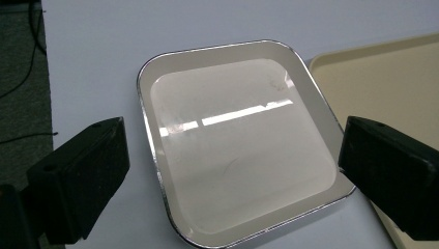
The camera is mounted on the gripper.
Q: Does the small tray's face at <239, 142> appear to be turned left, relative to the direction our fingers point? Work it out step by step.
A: Normal (right, down, forward): [0.18, -0.40, -0.90]
Fingers: [0.00, -0.30, 0.95]
Result: nope
